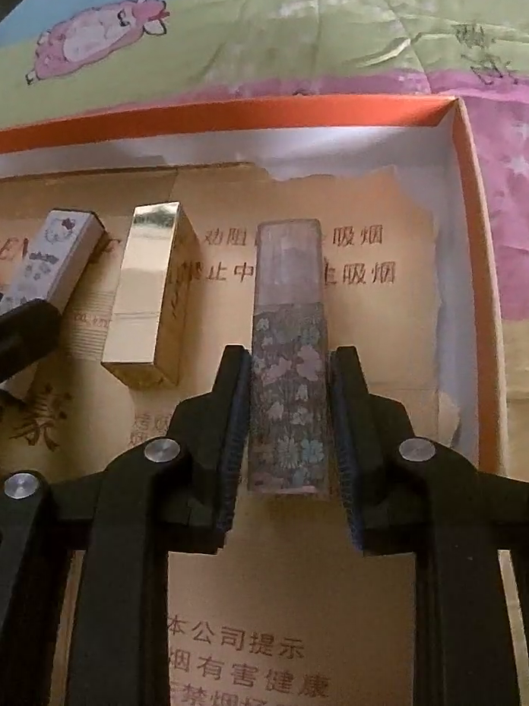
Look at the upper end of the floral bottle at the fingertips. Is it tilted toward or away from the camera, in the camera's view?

Away.

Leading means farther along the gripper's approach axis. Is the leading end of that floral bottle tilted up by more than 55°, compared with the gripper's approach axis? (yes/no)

No.

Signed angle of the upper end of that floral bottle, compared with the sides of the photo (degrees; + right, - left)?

0

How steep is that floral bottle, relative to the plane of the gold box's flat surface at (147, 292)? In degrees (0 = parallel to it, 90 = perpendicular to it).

1°.

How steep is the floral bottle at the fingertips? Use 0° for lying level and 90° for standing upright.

3°.

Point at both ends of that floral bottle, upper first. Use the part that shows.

(291, 219) and (289, 497)

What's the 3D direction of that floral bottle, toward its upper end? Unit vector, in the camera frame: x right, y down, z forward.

(0.03, -0.91, 0.41)

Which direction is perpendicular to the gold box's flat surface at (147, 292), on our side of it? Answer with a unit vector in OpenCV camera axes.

(-0.19, -0.39, -0.90)

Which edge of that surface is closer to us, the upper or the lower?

Lower.

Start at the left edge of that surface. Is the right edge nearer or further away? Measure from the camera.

Nearer.

